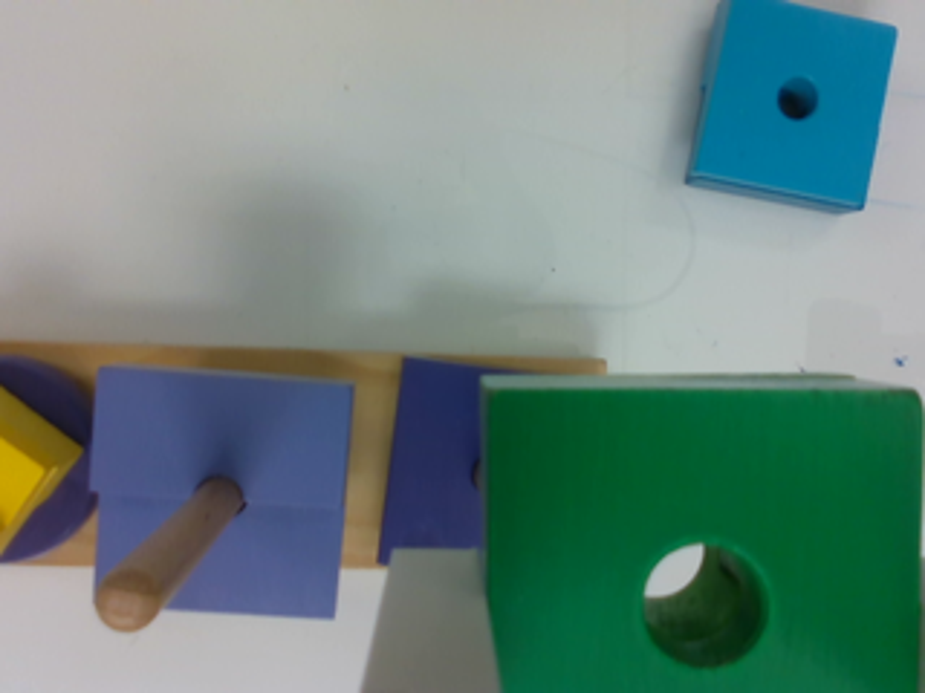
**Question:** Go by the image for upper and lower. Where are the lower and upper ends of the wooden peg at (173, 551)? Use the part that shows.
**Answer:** (106, 623) and (235, 483)

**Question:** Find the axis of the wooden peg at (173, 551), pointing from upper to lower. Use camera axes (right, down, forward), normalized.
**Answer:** x=0.05, y=0.07, z=-1.00

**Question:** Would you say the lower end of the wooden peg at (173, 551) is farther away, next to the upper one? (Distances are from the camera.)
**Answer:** No.

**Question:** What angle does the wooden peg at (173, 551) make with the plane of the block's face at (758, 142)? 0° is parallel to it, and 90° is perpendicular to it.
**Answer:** 89°.

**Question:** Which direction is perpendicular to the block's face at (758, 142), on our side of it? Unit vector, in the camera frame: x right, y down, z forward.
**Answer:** x=0.03, y=0.08, z=-1.00

